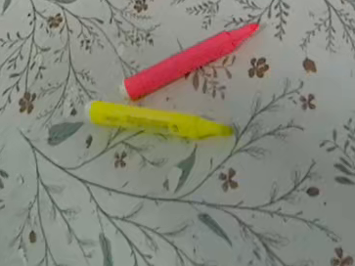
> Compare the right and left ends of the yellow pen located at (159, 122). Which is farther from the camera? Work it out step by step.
Ends: left (87, 111); right (233, 133)
Axis, right to left (right, down, forward): (-0.92, -0.09, 0.39)
Result: left
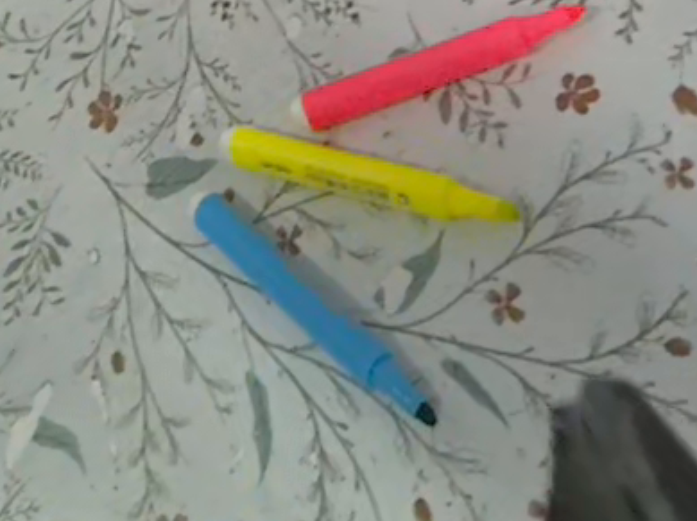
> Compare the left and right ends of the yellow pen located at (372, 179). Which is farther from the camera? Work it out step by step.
Ends: left (229, 142); right (521, 217)
Axis, right to left (right, down, forward): (-0.91, -0.22, 0.34)
Result: left
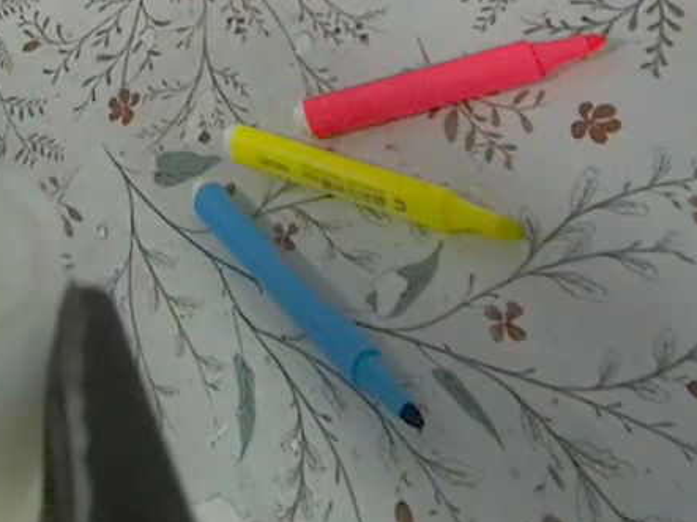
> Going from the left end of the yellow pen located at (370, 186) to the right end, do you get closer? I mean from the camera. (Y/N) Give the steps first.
Ends: right (525, 237); left (230, 139)
Axis, left to right (right, down, forward): (0.87, 0.26, -0.43)
Result: Y
